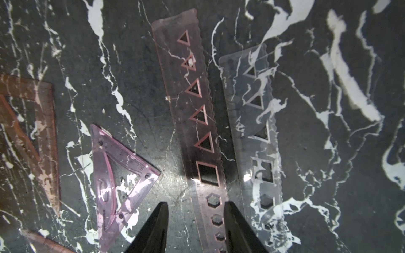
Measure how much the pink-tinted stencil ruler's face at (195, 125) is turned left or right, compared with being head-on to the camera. Left by 6°.
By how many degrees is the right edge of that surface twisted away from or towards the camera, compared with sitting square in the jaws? Towards by 6°.
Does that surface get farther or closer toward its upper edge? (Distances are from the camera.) Closer.
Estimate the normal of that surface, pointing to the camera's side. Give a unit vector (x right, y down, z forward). [-0.07, 0.22, -0.97]
